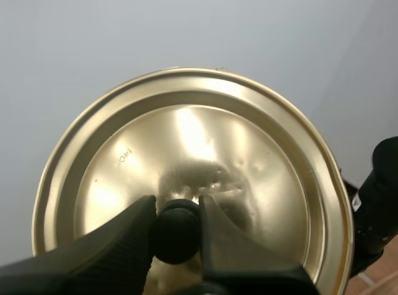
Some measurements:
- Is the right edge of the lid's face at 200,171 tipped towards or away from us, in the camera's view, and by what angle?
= Towards by 7°
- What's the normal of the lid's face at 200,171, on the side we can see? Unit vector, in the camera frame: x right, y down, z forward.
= (-0.12, -0.04, -0.99)
